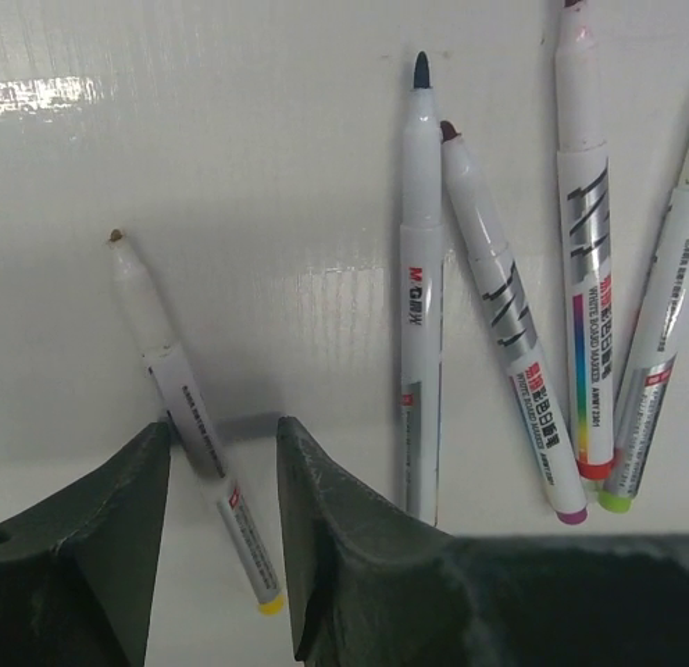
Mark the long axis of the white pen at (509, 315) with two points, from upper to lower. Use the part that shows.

(444, 120) and (575, 523)

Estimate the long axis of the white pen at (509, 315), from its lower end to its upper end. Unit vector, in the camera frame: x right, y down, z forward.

x=-0.38, y=-0.81, z=-0.45

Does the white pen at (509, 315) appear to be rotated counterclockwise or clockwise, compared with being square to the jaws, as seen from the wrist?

CCW.

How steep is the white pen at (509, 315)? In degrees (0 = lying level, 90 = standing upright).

2°.

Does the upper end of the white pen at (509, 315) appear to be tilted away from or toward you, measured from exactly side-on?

Toward.

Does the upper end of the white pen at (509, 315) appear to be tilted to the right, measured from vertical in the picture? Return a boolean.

False

